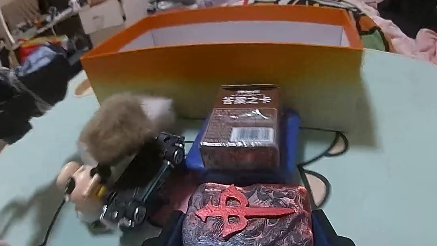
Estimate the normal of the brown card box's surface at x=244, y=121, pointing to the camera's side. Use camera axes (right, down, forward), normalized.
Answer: (-0.18, -0.77, -0.62)
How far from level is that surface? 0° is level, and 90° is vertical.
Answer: 1 degree
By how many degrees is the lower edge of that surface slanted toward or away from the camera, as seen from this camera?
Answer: 51 degrees toward
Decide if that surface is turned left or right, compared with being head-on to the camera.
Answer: left
